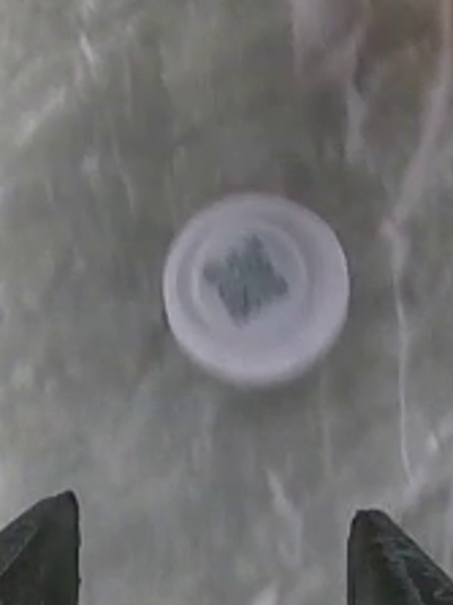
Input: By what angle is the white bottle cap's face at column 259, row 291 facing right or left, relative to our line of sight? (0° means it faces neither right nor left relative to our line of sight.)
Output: Right by 11°.
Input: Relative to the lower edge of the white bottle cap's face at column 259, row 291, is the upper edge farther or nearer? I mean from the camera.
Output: Nearer.
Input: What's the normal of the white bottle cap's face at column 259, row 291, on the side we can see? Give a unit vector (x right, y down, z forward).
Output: x=0.15, y=0.22, z=-0.96
